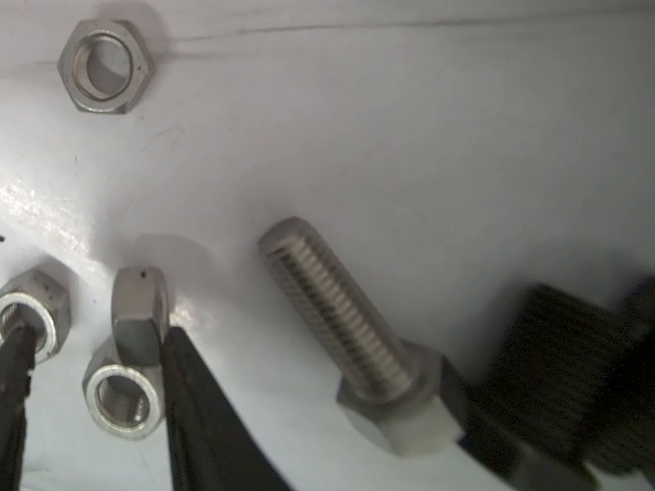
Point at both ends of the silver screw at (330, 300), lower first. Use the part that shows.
(398, 397) and (277, 224)
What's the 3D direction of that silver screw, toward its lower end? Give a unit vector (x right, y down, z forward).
[0.53, 0.80, 0.28]
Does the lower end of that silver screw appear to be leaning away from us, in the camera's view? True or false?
True.
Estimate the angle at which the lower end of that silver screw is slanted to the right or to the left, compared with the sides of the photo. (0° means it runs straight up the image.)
35 degrees to the right.
